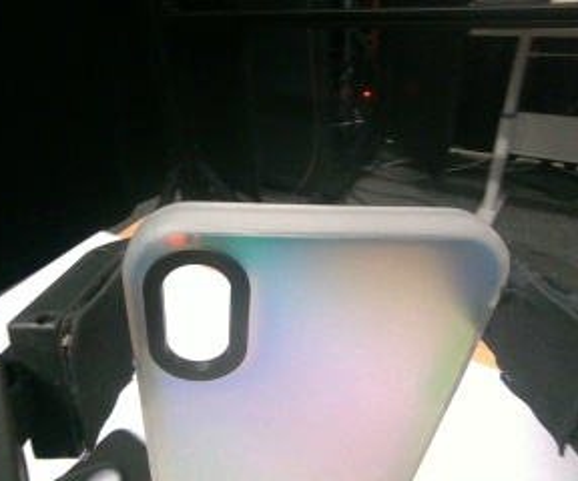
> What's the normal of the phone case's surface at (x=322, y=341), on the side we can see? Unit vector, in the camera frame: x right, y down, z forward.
(0.10, 0.50, -0.86)
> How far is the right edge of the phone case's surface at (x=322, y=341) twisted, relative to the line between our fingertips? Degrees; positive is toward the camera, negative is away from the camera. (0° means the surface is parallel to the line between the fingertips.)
-3
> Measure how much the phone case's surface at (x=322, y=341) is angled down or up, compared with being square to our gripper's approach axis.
Down by 12°.
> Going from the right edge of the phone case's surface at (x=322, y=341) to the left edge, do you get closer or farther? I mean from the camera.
Closer.
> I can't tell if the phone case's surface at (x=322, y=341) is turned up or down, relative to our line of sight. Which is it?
Down.
